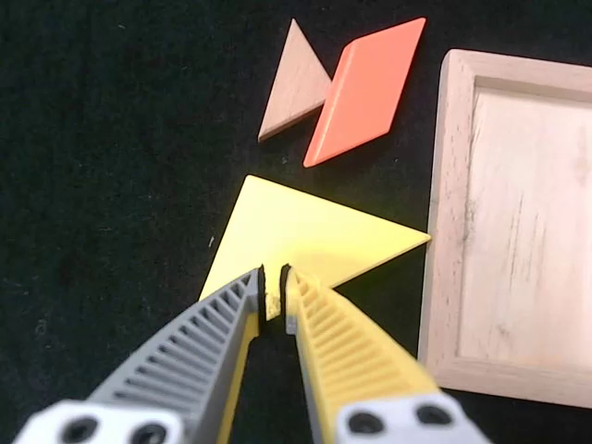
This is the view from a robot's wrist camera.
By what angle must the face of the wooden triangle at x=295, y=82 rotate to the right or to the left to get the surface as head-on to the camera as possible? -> Turn it right by 1°
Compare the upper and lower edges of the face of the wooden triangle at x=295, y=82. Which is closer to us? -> Lower
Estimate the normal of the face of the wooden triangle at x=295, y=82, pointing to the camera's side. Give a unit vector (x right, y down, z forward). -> x=-0.02, y=-0.14, z=-0.99
